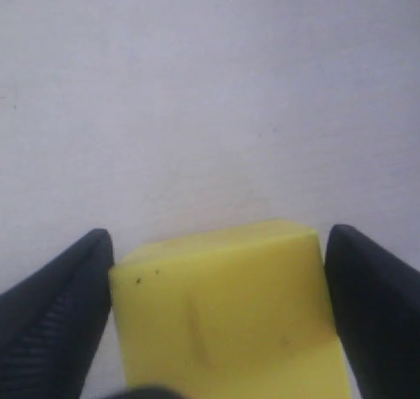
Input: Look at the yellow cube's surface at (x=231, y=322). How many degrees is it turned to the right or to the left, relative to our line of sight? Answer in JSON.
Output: {"direction": "right", "degrees": 3}
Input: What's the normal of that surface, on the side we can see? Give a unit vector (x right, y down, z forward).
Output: x=0.01, y=-0.09, z=-1.00
